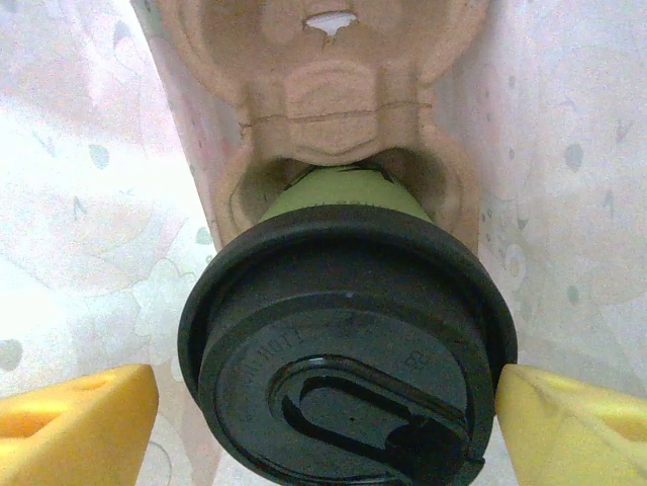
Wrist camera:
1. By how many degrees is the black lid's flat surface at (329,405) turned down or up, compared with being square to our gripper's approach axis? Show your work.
Normal (right, down, forward): (-0.06, 0.45, -0.89)
Fingers: (0.01, -0.45, 0.89)
Result: 0 degrees.
